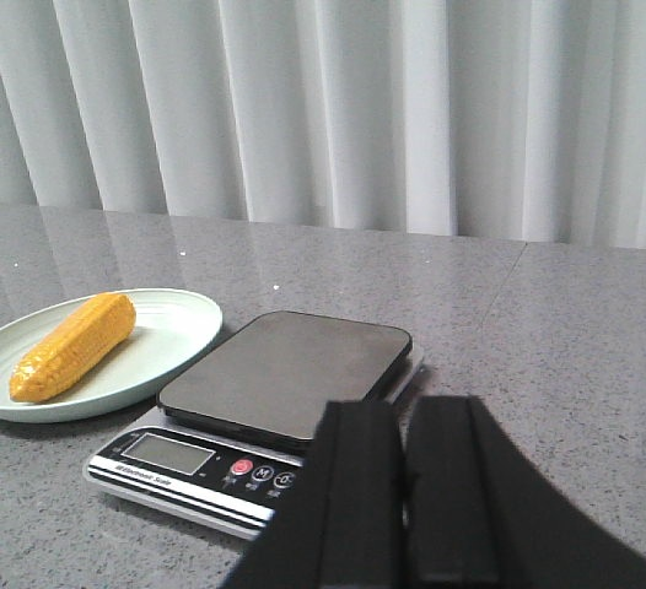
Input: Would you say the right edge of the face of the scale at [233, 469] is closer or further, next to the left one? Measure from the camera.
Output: closer
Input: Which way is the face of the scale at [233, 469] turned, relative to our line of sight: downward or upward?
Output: up
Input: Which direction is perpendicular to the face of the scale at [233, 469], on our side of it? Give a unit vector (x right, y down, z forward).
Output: x=-0.16, y=-0.85, z=-0.51
